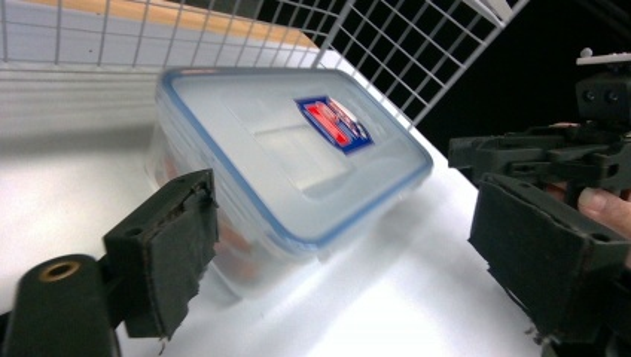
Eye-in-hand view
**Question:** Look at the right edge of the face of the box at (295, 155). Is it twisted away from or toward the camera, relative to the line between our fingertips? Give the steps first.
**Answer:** Normal (right, down, forward): [0.49, -0.61, -0.62]
Line between the fingertips: [1.00, 0.00, 0.00]
Result: Away

